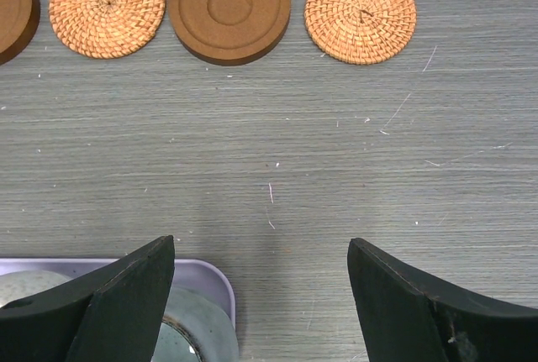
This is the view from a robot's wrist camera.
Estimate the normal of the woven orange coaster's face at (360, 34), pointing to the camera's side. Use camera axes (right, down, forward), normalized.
(-0.01, -0.18, -0.98)
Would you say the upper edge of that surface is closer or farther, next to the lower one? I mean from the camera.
farther
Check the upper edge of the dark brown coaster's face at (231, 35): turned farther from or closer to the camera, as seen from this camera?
farther
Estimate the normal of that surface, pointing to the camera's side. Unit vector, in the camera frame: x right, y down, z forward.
(0.00, -0.20, -0.98)
